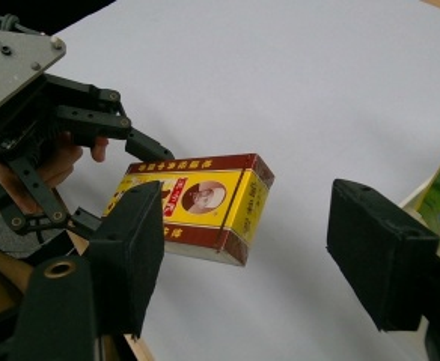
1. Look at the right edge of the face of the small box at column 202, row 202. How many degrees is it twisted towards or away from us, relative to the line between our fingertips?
towards by 32 deg
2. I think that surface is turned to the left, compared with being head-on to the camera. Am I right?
yes
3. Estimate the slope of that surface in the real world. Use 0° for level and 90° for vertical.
23 deg
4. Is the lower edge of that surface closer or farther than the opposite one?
closer
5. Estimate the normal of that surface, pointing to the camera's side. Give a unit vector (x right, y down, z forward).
x=-0.52, y=-0.51, z=-0.69
